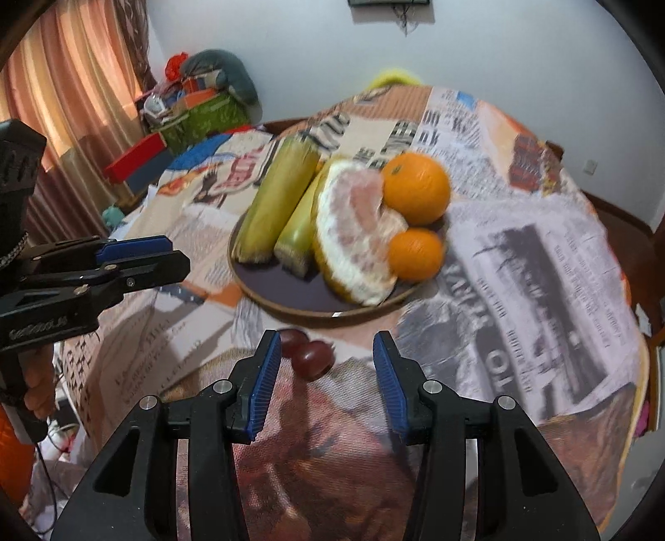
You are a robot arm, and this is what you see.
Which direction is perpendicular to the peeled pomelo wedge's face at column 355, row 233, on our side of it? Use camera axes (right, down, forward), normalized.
[0.30, -0.34, -0.89]
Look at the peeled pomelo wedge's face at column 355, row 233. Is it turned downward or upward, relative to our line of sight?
Up.
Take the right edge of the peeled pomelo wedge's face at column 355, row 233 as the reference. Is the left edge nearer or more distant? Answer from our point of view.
Nearer.
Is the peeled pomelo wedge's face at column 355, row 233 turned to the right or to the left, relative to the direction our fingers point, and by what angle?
Right by 19 degrees.
